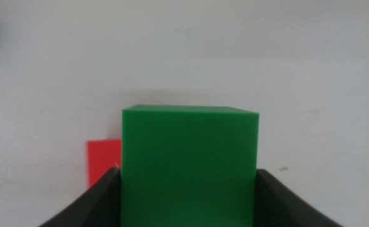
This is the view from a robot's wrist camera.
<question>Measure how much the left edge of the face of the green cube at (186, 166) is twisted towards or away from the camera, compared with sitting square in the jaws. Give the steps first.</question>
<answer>Normal (right, down, forward): x=0.05, y=-0.08, z=-1.00
Line between the fingertips: x=1.00, y=0.01, z=0.05
Result: 0 deg.</answer>
